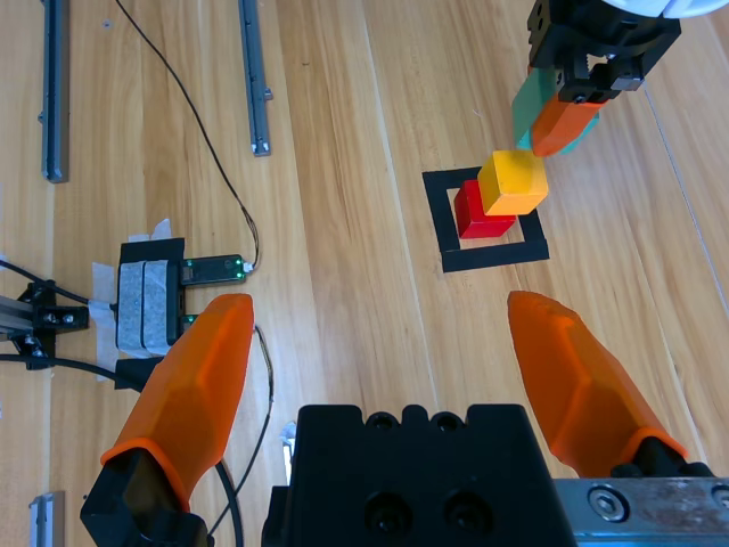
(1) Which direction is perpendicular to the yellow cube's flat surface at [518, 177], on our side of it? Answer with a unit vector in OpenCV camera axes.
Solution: [0.05, -0.30, -0.95]
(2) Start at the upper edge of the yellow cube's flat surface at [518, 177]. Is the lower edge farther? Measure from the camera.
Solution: nope
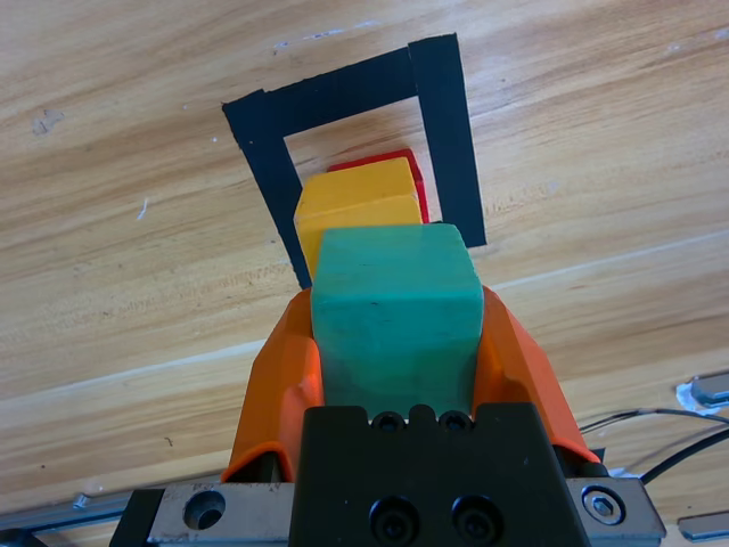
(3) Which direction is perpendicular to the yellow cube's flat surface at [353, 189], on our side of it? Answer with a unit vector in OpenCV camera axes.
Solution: [-0.19, -0.83, -0.52]
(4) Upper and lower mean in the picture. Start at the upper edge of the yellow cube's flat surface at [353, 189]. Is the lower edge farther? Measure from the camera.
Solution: nope
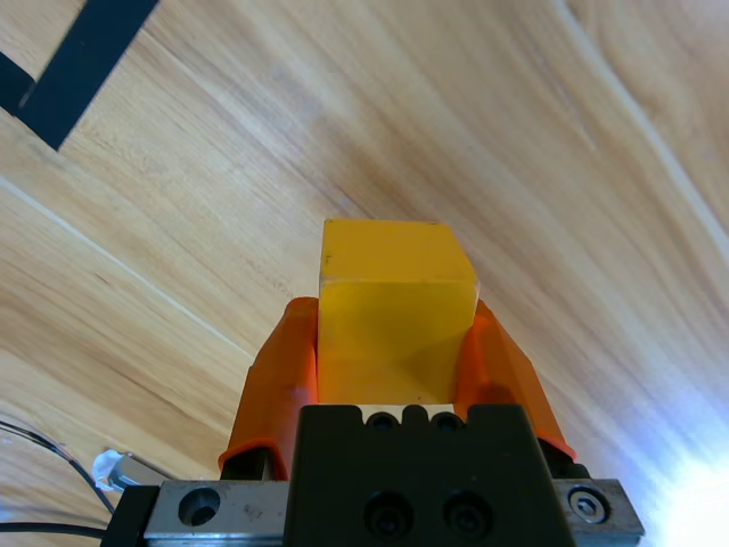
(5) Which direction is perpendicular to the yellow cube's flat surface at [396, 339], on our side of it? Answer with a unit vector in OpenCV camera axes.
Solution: [0.05, 0.42, -0.90]
